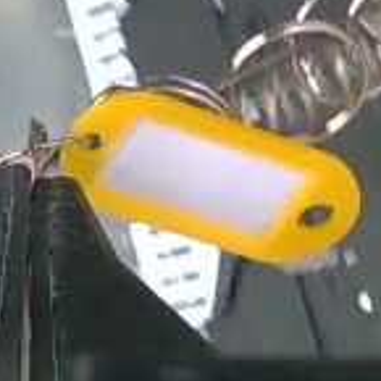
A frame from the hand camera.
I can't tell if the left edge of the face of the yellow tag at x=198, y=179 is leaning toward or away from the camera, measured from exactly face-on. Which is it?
Toward.
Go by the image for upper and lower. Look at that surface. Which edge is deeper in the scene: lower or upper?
Lower.
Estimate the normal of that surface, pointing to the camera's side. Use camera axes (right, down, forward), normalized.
[0.19, 0.50, -0.85]
